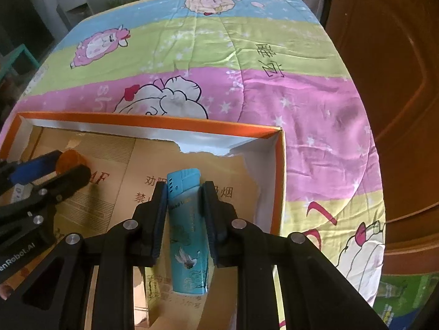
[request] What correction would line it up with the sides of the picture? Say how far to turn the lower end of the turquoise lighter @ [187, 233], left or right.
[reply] turn it 3 deg left
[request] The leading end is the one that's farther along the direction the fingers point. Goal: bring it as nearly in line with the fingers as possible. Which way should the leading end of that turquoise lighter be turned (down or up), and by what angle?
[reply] turn it 44 deg down
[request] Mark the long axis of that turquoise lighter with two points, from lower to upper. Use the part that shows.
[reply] [191, 296] and [184, 168]
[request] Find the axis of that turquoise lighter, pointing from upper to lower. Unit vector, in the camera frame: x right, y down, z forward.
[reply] x=0.13, y=0.92, z=-0.37
